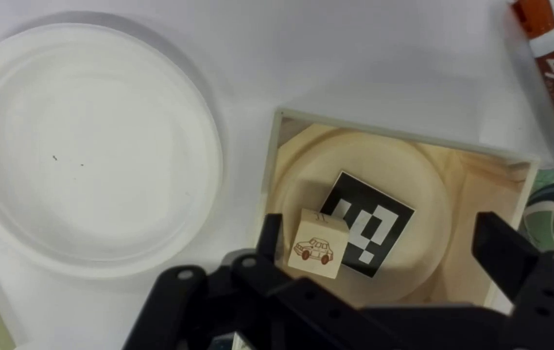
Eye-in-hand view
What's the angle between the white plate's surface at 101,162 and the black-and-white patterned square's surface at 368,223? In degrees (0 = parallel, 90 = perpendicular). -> 1°
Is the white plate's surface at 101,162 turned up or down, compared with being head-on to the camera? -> down
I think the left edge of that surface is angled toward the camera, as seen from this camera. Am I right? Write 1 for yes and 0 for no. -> 0
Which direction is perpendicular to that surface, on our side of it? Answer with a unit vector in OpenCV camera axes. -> (-0.07, 0.23, -0.97)
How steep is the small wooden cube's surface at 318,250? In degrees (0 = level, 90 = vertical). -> 5°
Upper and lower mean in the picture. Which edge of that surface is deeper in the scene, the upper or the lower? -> lower
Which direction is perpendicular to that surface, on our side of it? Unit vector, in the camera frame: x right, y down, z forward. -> (-0.13, 0.18, -0.97)
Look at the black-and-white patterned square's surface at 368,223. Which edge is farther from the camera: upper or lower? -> lower
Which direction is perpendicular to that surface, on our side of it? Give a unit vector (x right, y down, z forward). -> (-0.07, 0.22, -0.97)
